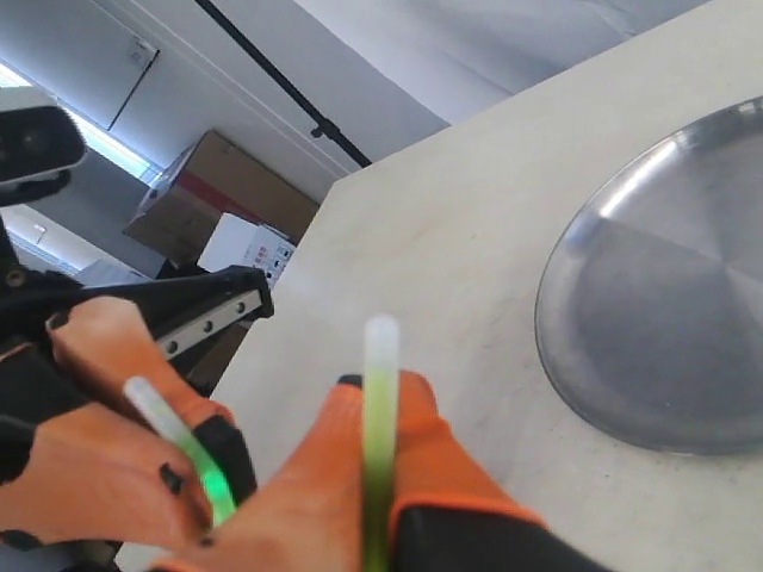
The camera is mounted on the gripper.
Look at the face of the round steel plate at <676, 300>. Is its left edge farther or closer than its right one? farther
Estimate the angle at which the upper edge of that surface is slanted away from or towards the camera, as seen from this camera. away by 35°
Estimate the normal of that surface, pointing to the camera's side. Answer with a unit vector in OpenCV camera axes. [-0.71, -0.54, -0.46]
